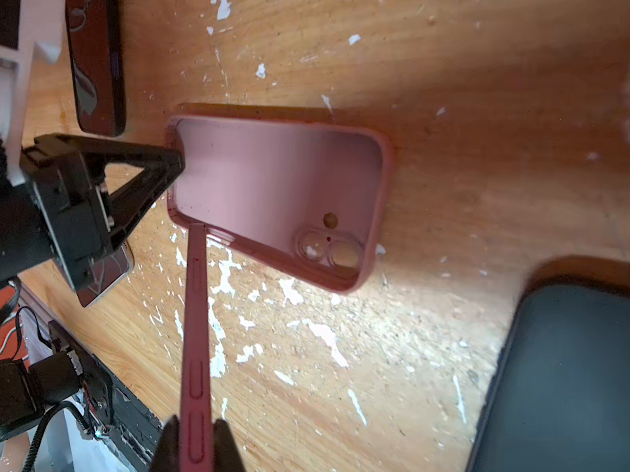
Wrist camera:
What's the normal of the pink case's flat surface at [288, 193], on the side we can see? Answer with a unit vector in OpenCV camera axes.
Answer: (-0.48, 0.22, -0.85)
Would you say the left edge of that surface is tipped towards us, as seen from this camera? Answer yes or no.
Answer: No.
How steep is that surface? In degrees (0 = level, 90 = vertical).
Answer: 0°.
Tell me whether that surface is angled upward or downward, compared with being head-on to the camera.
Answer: Downward.
